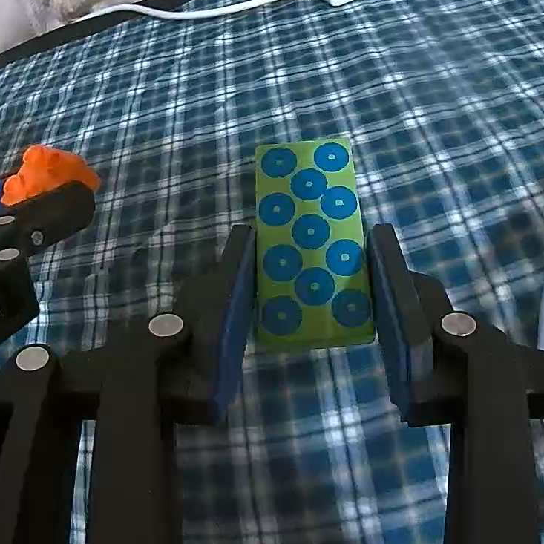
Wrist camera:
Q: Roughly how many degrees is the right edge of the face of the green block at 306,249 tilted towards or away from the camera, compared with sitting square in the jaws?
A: towards by 2 deg
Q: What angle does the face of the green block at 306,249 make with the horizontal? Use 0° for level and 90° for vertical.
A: 12 deg
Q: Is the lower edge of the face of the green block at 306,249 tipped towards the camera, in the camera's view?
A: yes
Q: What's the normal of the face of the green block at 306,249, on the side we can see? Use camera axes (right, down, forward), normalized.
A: x=-0.12, y=-0.34, z=-0.93
